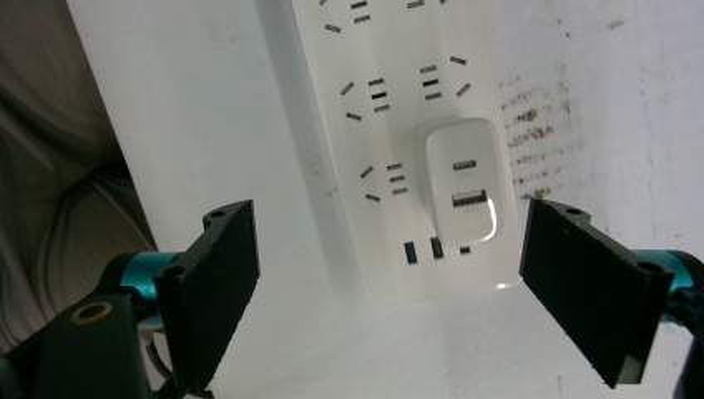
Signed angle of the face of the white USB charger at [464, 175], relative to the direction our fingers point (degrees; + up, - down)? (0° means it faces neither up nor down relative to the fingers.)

14

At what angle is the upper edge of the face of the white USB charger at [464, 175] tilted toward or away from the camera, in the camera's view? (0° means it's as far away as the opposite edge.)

toward the camera by 1°

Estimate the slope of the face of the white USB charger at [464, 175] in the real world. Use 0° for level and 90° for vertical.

9°

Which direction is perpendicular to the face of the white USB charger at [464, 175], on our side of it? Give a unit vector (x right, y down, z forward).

[-0.13, 0.08, -0.99]

